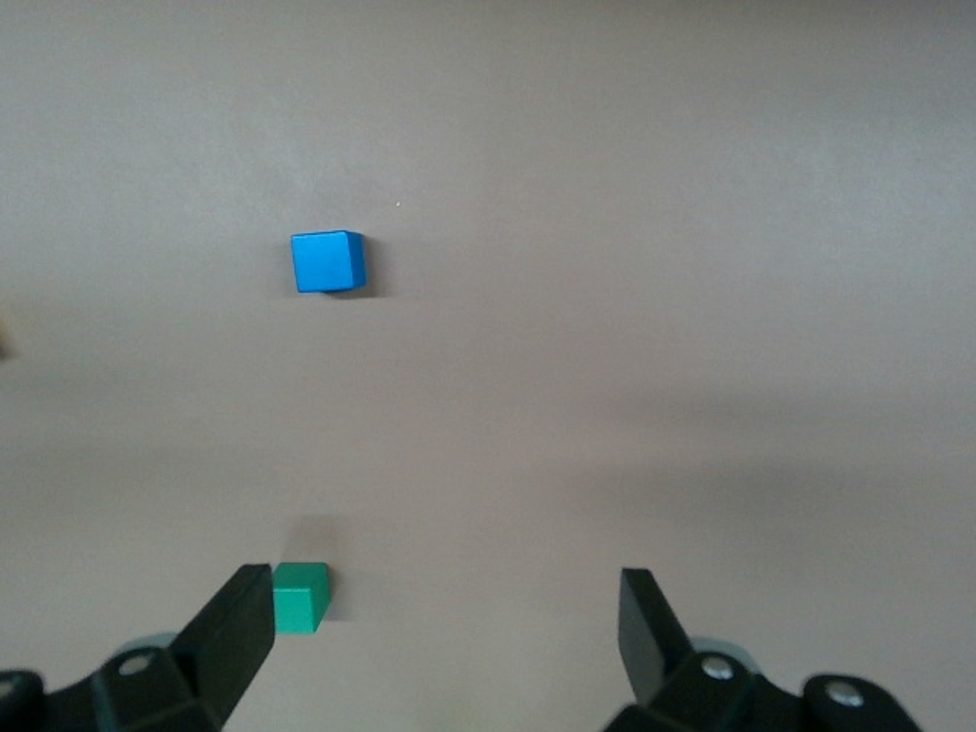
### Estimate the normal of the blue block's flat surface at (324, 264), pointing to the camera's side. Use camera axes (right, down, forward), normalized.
x=-0.02, y=0.17, z=-0.99

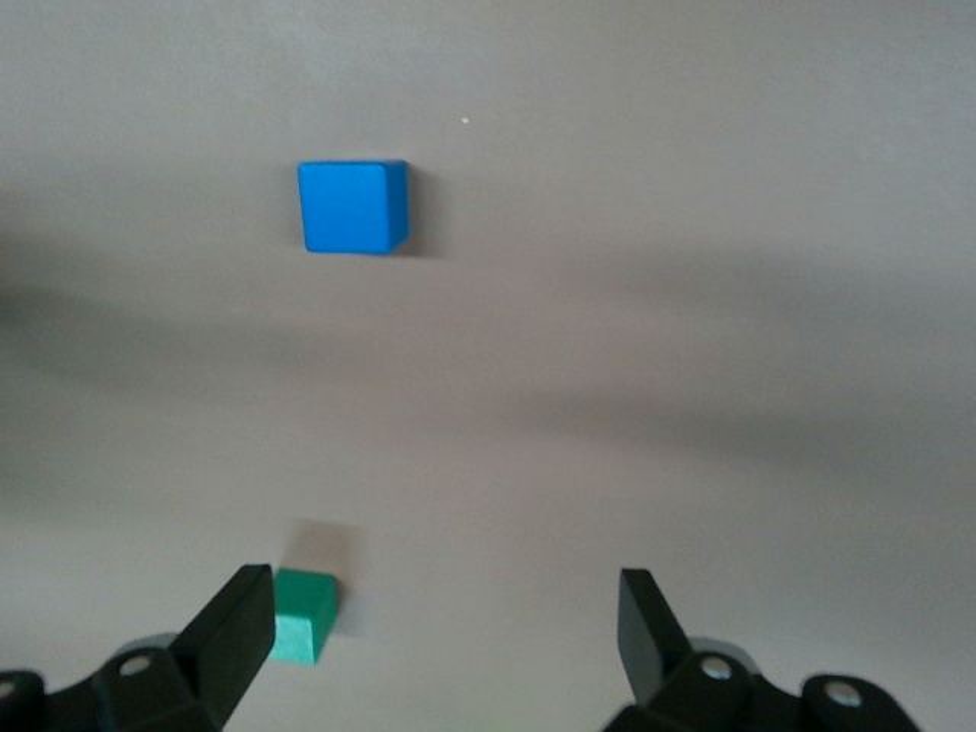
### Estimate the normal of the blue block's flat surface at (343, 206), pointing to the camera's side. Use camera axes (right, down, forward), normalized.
x=0.01, y=0.35, z=-0.94

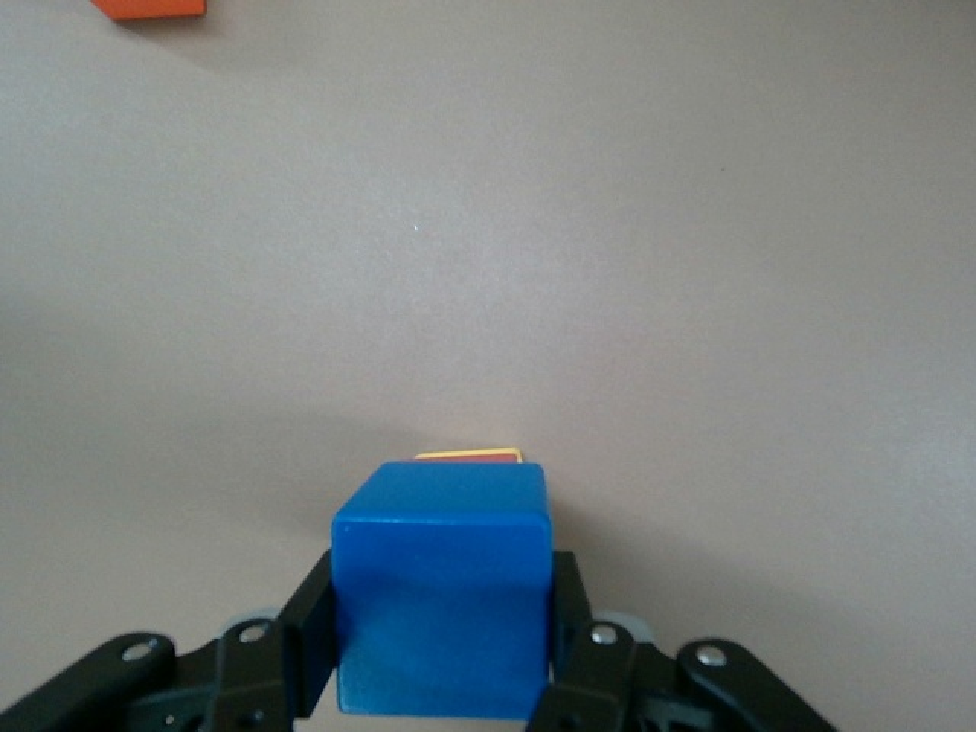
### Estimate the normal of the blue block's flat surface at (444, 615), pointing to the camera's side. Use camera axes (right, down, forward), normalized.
x=-0.05, y=0.00, z=-1.00

